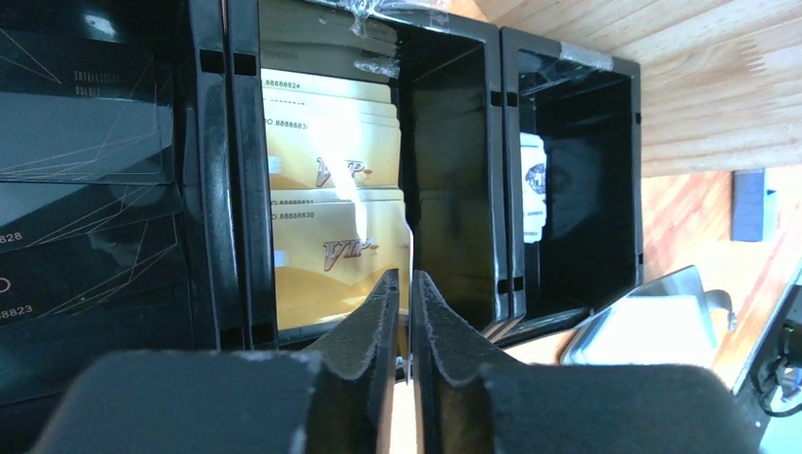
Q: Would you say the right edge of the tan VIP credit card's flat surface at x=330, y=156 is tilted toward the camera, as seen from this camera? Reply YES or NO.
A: NO
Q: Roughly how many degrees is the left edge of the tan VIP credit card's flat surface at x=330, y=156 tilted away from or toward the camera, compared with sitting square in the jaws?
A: Toward by 31 deg.
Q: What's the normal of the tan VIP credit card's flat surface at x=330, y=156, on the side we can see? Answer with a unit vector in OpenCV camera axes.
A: x=0.52, y=-0.01, z=-0.86
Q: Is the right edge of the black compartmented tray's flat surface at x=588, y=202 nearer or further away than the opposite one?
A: Nearer.
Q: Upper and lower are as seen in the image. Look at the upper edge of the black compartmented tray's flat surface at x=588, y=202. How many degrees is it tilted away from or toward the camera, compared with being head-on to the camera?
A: Toward by 3 deg.
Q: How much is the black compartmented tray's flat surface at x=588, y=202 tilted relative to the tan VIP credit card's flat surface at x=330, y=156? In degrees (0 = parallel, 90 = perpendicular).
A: 89 deg.
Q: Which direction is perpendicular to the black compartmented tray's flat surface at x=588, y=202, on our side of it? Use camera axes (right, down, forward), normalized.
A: x=-0.84, y=0.08, z=-0.53
